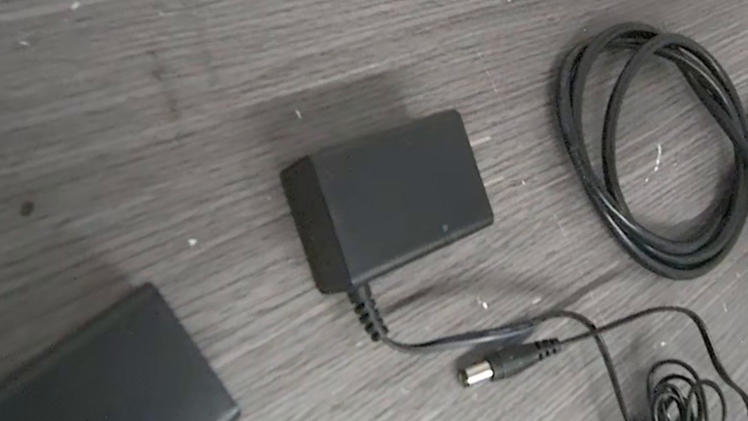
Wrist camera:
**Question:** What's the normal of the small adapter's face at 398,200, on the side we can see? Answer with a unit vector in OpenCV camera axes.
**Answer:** (0.41, -0.17, -0.89)

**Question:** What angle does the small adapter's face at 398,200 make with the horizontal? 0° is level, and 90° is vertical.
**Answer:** 2 degrees.

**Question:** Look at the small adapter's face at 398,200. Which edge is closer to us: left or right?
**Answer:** The left edge.

